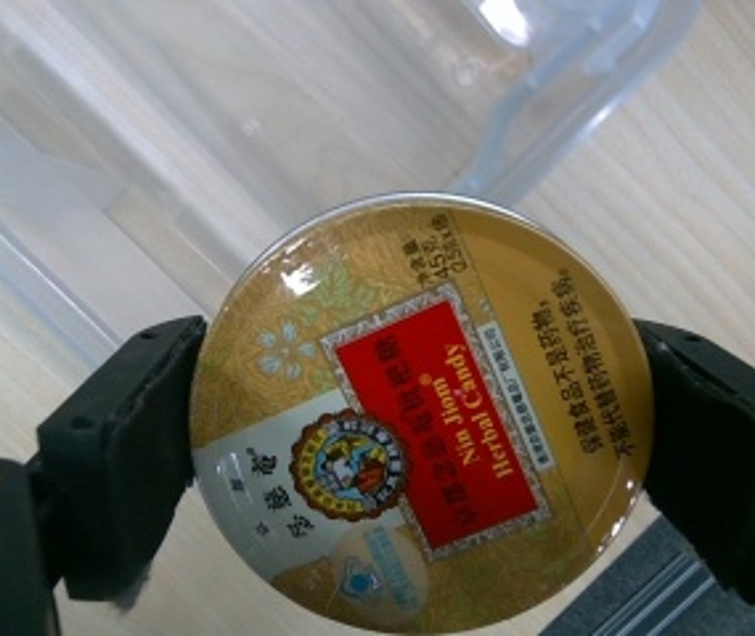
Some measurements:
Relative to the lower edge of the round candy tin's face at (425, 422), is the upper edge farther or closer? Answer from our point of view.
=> closer
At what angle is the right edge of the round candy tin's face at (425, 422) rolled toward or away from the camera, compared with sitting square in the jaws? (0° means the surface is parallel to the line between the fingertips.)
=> toward by 1°
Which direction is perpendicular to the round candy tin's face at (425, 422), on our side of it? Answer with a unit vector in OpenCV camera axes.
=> (0.01, 0.20, -0.98)
